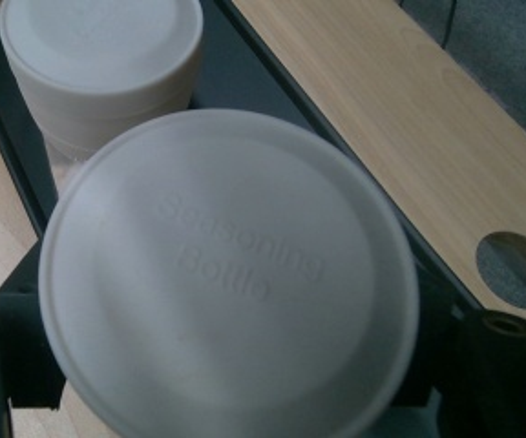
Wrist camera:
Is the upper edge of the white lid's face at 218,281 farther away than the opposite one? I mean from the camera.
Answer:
Yes
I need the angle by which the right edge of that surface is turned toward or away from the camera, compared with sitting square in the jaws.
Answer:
Toward the camera by 2°
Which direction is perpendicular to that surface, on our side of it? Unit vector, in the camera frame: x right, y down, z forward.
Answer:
[0.20, -0.37, -0.91]
